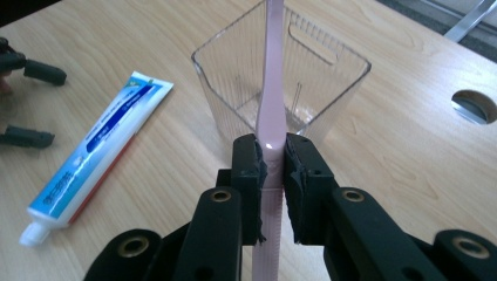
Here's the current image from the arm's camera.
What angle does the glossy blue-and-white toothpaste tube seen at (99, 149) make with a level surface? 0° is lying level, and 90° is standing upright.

6 degrees.

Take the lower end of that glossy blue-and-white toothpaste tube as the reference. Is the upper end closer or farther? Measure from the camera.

Farther.

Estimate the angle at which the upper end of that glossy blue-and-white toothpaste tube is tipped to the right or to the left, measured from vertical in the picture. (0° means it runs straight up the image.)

Right by 38 degrees.

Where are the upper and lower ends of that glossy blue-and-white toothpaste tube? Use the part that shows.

(158, 73) and (24, 245)

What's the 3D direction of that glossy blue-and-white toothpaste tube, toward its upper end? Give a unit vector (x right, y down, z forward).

(0.34, -0.79, 0.51)

